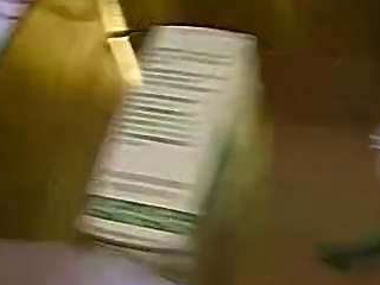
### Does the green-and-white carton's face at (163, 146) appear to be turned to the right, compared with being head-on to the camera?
No.

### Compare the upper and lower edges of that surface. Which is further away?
The upper edge.

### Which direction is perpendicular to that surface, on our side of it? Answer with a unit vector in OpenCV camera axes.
x=-0.14, y=-0.55, z=-0.82

